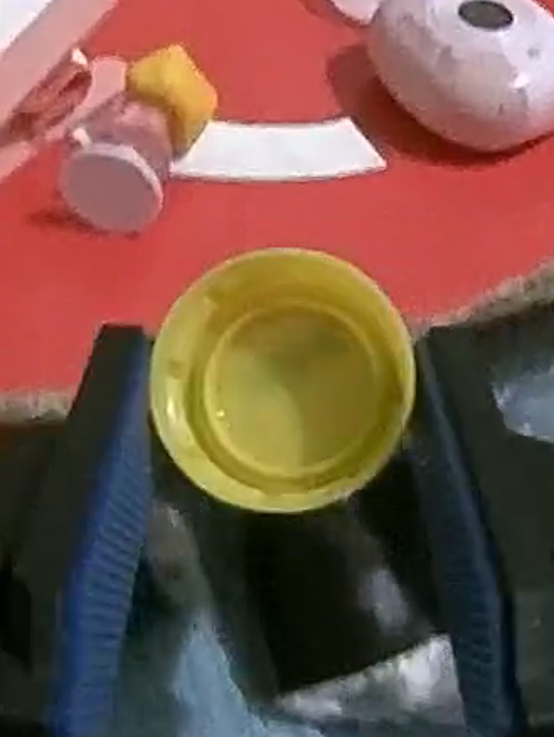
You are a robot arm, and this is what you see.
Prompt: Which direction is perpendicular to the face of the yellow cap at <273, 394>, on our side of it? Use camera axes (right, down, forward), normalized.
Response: x=0.06, y=-0.26, z=-0.96

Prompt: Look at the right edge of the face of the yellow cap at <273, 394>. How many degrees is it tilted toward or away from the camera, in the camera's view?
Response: away by 3°

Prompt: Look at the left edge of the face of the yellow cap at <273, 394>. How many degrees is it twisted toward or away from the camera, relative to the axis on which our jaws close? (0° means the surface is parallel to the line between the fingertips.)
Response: toward by 3°

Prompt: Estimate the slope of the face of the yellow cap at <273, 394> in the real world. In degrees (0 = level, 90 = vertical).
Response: 16°

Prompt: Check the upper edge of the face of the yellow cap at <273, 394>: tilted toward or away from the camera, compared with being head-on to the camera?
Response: away

